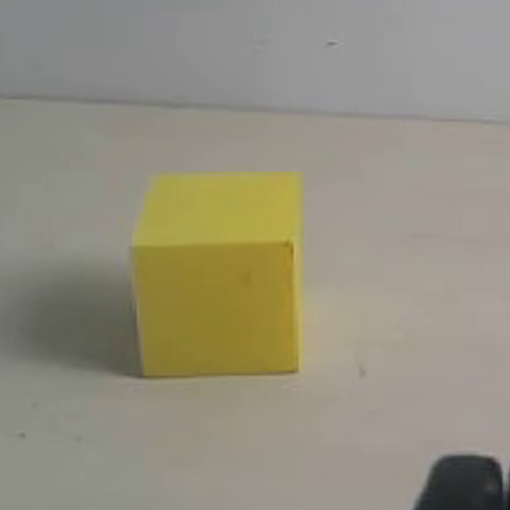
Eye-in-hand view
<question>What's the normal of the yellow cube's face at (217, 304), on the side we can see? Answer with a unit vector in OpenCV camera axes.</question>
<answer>x=-0.14, y=0.46, z=-0.88</answer>
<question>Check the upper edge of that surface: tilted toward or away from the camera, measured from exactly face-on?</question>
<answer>Toward the camera.</answer>
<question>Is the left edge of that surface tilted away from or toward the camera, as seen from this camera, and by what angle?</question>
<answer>11 degrees away from the camera.</answer>
